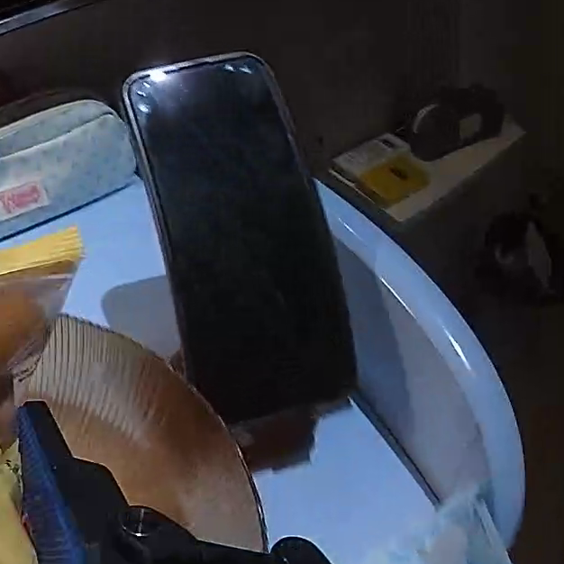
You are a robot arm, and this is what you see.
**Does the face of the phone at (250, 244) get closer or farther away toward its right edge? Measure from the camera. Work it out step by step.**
Normal (right, down, forward): [0.33, -0.17, -0.93]
Result: Farther away

